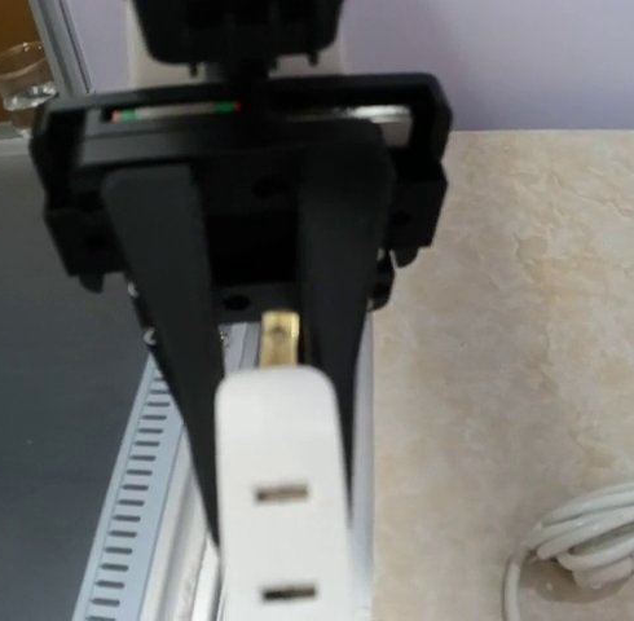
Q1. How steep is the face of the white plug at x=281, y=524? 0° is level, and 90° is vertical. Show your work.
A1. Normal (right, down, forward): (0.05, -0.56, -0.83)
Up: (-0.08, -0.69, -0.72)
Result: 13 degrees

